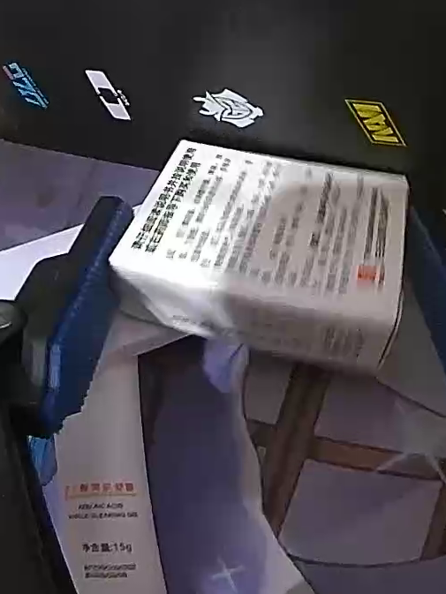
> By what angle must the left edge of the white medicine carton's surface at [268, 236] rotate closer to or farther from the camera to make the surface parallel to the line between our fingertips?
turn it farther from the camera by 3 degrees
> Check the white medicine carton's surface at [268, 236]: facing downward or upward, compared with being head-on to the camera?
upward
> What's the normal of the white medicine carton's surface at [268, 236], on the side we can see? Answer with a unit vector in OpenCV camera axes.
[-0.01, -0.54, -0.84]
